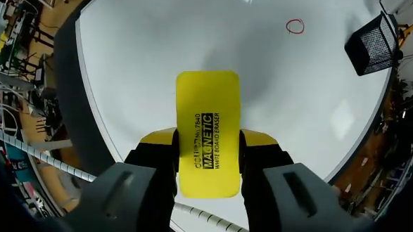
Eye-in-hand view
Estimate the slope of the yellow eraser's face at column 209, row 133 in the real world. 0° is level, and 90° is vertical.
3 degrees.
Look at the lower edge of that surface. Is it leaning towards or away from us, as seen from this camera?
Away.
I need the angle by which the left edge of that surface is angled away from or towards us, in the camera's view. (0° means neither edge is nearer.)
1 degree away.
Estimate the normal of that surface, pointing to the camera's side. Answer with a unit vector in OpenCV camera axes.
[-0.04, 0.08, -1.00]
